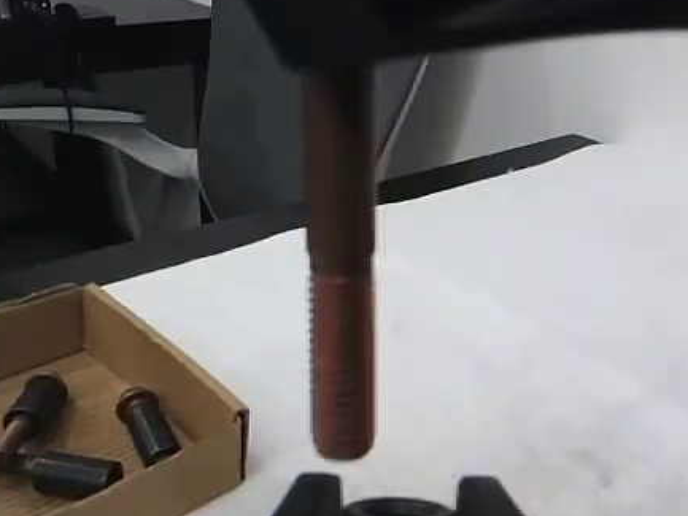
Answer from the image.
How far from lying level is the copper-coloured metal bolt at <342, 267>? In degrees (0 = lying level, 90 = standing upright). 77 deg
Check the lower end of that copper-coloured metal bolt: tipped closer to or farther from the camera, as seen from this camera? Farther
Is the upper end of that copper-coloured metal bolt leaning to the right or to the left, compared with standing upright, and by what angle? 3 deg left
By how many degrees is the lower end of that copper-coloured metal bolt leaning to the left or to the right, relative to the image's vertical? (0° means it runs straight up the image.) 1 deg right
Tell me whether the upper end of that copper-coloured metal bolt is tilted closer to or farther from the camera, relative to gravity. Farther
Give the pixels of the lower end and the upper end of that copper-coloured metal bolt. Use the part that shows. <346, 459> and <338, 67>
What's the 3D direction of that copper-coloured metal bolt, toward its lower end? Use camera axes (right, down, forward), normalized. x=0.02, y=0.97, z=0.23
